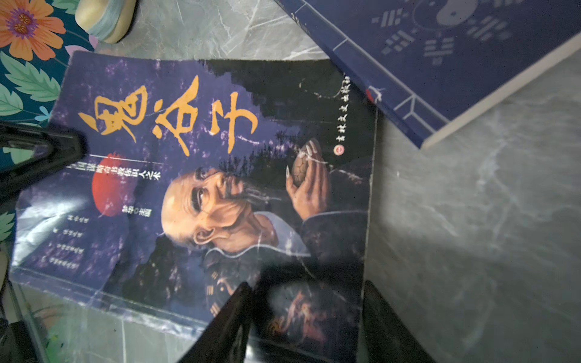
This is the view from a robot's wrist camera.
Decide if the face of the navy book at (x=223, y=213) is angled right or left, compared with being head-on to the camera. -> left
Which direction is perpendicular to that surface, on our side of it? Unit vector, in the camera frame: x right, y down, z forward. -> [-0.27, -0.19, -0.94]
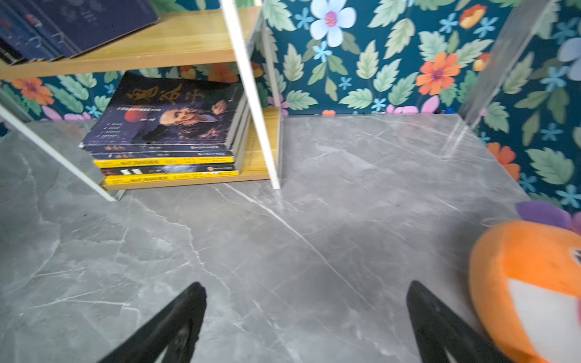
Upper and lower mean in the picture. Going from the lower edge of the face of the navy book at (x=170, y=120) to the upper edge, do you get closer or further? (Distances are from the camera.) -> further
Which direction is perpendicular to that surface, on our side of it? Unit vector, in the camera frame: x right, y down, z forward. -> [-0.07, -0.57, -0.82]
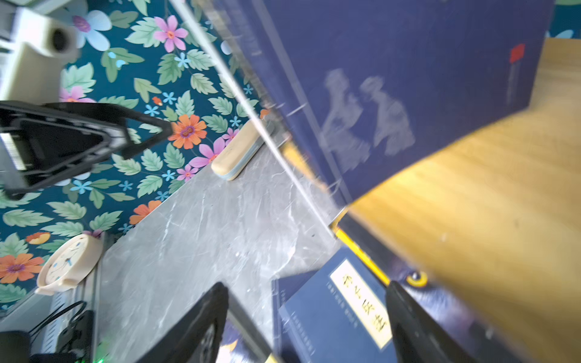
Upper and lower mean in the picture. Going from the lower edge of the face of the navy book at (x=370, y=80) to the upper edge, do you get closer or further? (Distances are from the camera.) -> closer
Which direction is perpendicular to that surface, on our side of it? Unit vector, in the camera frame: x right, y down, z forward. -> [0.13, 0.56, -0.82]
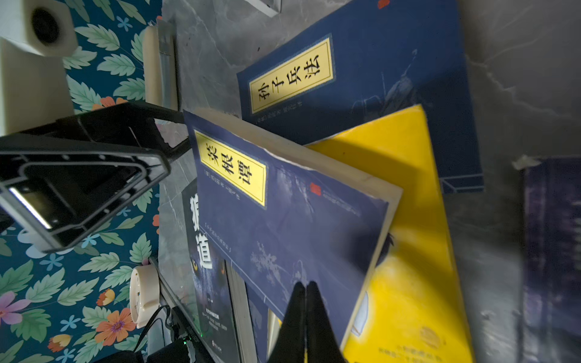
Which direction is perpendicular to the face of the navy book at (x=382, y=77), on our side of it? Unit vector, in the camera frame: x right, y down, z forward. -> [-0.65, 0.01, -0.76]
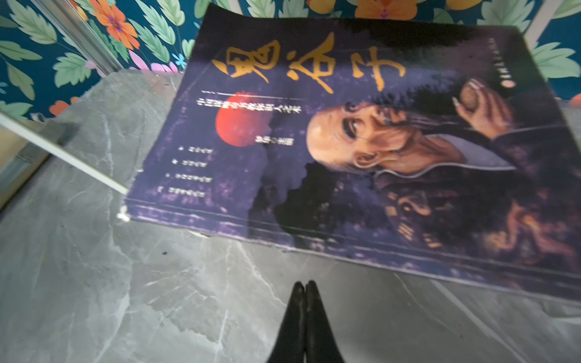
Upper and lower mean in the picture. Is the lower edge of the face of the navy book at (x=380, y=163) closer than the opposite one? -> yes
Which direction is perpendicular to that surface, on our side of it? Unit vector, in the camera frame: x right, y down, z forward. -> [-0.19, -0.43, -0.88]
